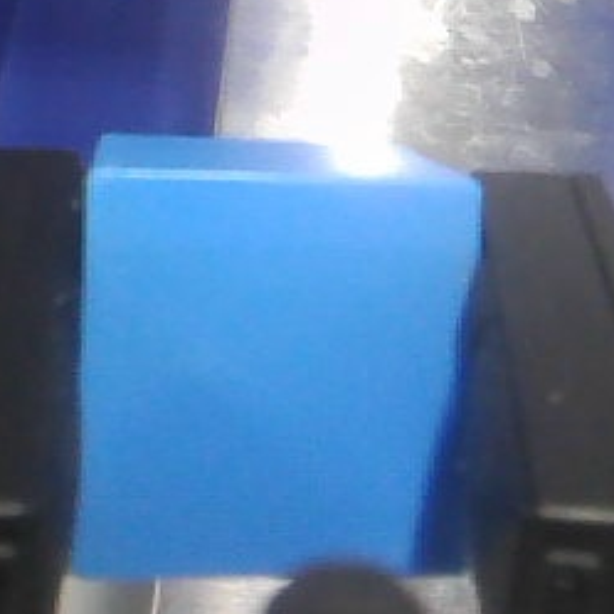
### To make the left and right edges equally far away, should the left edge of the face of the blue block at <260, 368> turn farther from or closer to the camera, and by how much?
turn it 7 degrees farther from the camera

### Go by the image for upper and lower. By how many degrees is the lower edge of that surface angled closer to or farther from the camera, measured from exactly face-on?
30 degrees farther from the camera

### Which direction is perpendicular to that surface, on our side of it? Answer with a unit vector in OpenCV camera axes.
(0.14, 0.45, -0.88)

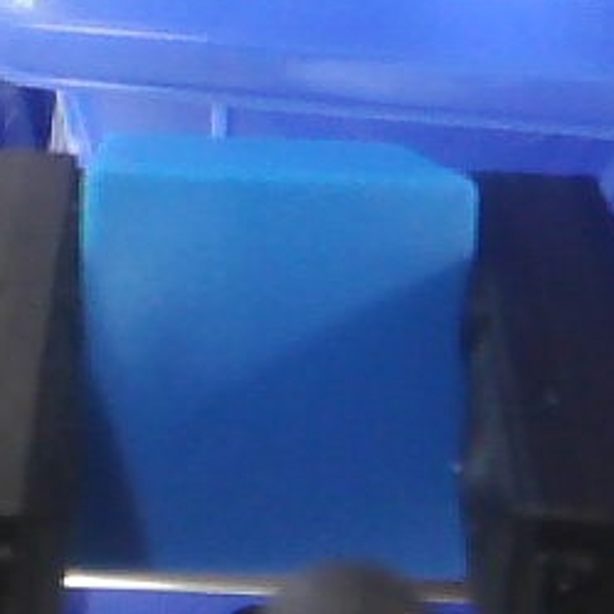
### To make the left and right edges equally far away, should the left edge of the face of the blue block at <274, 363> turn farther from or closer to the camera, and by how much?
turn it 2 degrees farther from the camera

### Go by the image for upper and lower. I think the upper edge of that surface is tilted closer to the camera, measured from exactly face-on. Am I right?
yes

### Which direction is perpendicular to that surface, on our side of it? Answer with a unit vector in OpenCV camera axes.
(0.05, 0.35, -0.93)

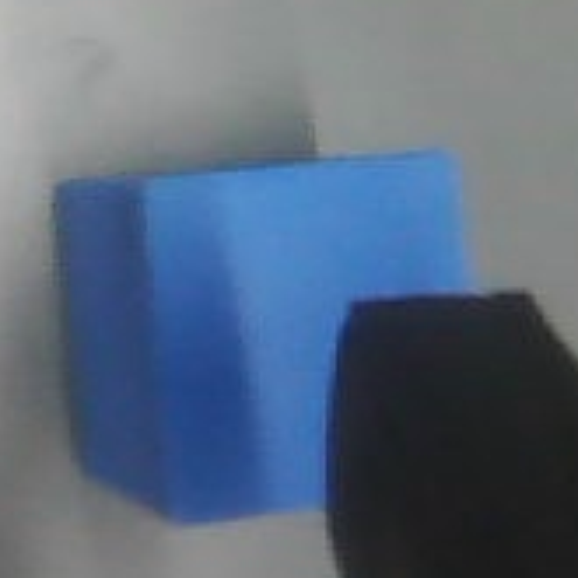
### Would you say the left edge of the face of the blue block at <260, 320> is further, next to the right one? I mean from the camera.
no

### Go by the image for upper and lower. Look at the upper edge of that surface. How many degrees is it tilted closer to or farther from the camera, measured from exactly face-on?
4 degrees closer to the camera

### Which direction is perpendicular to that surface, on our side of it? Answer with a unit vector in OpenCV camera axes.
(0.34, 0.05, -0.94)

